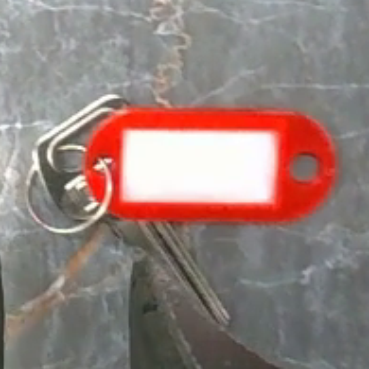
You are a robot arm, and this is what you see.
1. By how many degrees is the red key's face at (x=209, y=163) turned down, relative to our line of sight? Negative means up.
7
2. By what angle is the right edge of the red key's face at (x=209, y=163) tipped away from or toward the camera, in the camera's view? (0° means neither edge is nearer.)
away by 7°
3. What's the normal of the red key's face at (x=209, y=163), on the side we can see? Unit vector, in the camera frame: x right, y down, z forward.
x=0.09, y=0.15, z=-0.98
